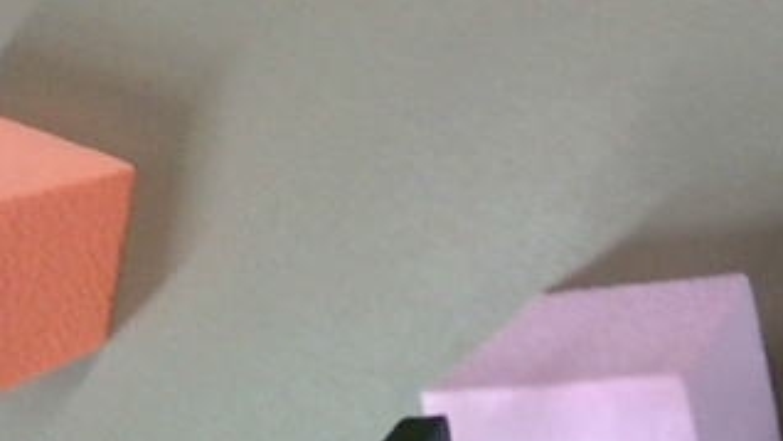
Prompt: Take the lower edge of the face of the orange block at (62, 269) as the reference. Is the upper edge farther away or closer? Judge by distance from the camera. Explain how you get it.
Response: Normal (right, down, forward): (0.87, 0.33, -0.37)
Result: closer

